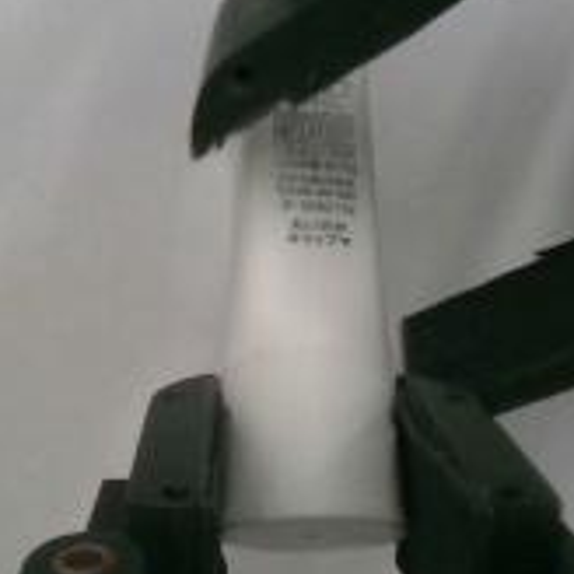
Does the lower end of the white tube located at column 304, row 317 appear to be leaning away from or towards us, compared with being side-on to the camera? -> towards
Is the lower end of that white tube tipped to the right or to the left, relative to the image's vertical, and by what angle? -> 0 degrees
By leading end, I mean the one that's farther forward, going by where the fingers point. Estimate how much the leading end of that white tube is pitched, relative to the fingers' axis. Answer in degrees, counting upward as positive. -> 56
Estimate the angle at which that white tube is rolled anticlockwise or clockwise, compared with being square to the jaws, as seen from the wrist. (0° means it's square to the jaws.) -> 1 degree clockwise
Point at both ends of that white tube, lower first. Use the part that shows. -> column 305, row 548 and column 303, row 74
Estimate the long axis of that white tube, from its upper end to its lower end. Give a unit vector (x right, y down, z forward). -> [0.00, 0.92, -0.40]
